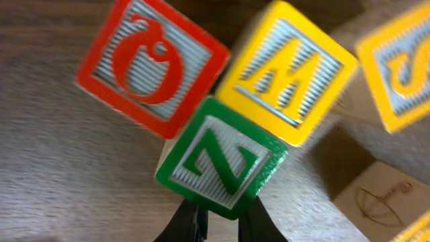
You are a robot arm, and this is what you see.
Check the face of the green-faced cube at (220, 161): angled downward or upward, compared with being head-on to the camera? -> Downward
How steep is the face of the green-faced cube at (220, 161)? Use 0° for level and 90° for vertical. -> 3 deg
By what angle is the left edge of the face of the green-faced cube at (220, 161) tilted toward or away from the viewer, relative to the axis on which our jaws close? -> Toward the viewer by 5 deg
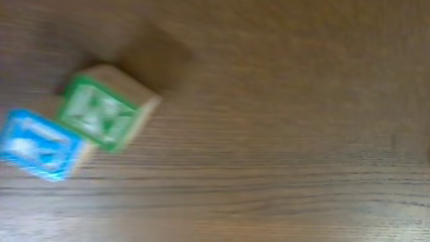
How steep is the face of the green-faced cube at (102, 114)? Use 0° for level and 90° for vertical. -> 0 deg
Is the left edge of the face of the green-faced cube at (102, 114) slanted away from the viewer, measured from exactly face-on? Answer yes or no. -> Yes
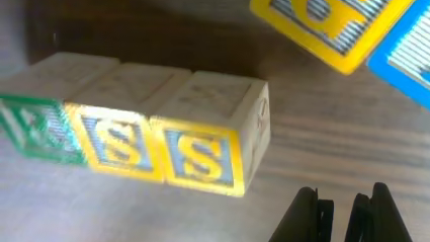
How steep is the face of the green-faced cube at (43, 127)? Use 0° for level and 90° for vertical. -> 2 deg
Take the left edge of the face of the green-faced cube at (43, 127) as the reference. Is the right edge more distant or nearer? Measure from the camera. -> Nearer
